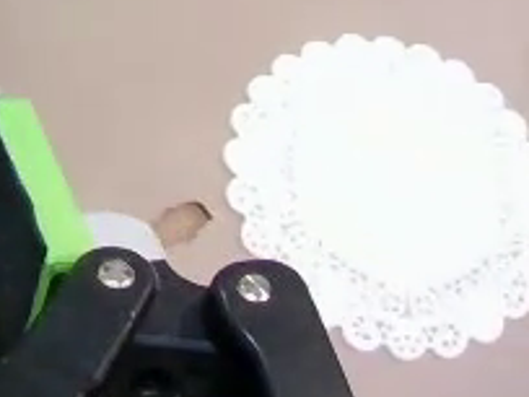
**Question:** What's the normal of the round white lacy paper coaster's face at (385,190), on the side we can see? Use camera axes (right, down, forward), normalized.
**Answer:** [0.28, -0.56, -0.78]

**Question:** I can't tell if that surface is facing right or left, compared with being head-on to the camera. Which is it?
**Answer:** Right

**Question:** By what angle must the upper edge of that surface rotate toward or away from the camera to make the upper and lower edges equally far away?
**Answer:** Turn it 38 degrees toward the camera

